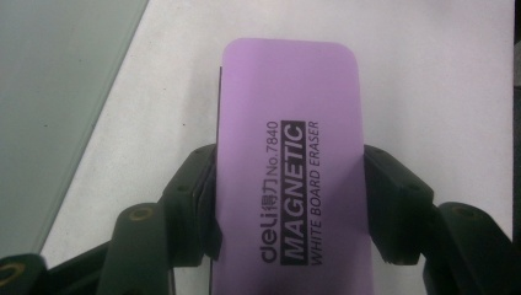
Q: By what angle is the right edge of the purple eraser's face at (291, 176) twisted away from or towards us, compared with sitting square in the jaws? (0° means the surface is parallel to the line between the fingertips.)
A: Away by 6°.
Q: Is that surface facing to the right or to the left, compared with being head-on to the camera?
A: Right.
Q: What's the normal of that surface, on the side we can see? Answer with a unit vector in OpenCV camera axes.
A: (0.10, -0.21, -0.97)
